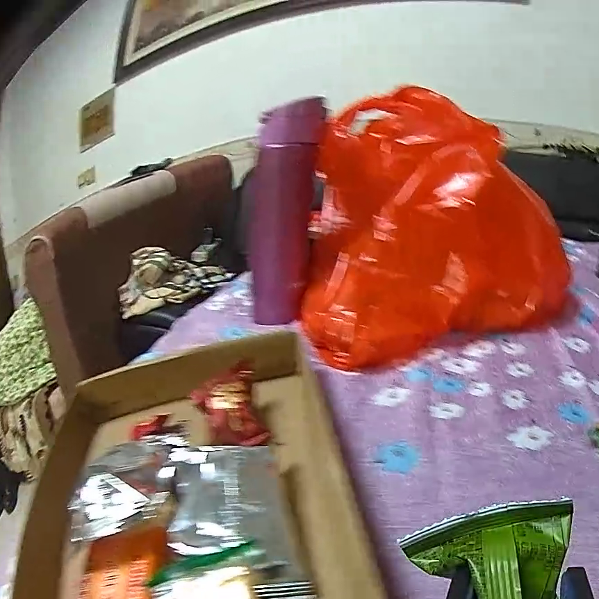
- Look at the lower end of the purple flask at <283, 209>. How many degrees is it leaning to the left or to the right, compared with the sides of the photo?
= Left by 5°.
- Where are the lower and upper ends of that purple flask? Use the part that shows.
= <278, 324> and <300, 97>
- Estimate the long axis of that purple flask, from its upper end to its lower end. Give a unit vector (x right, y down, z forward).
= x=0.02, y=0.97, z=0.24
